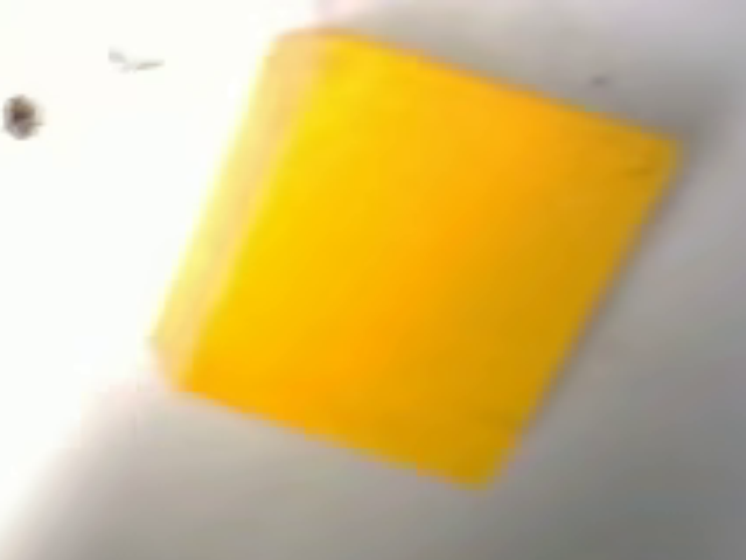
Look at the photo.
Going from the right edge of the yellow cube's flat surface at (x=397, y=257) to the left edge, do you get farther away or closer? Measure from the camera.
closer

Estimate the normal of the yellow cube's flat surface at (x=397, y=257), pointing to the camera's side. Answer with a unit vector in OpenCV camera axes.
[0.22, 0.17, -0.96]

